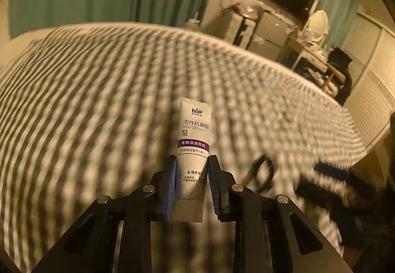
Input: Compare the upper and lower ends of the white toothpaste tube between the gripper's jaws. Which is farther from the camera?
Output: Upper
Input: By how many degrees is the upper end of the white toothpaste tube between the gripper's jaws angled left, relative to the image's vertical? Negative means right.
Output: -4
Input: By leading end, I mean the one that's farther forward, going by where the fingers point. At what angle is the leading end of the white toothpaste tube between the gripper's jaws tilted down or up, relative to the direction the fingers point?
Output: 45 degrees up
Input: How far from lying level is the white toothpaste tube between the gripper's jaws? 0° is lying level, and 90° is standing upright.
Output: 8 degrees
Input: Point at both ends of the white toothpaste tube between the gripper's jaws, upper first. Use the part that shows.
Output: 196,98 and 187,222
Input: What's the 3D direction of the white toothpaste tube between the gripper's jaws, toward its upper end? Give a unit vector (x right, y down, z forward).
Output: x=0.05, y=-0.91, z=0.40
